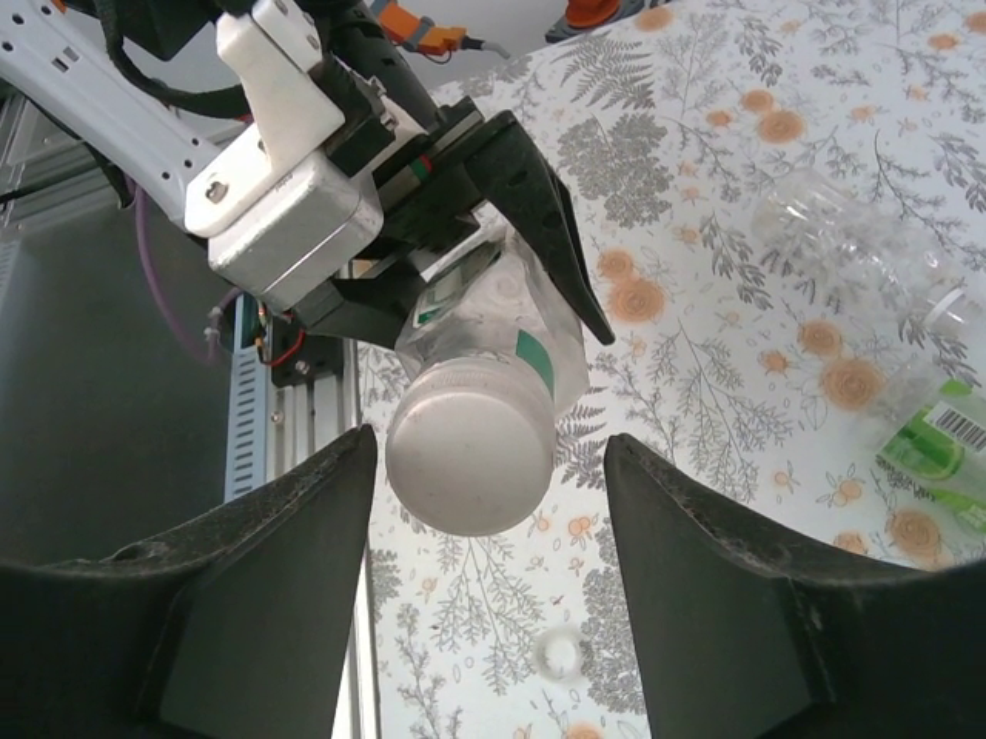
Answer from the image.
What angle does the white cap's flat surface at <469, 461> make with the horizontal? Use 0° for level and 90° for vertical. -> 45°.
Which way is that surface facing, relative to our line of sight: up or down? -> Down.
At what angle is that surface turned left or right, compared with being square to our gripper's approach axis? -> 1° left.
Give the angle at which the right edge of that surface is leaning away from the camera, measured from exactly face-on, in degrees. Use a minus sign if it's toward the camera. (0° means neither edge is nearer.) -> -3
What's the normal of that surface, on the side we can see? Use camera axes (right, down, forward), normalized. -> x=-0.02, y=0.27, z=-0.96
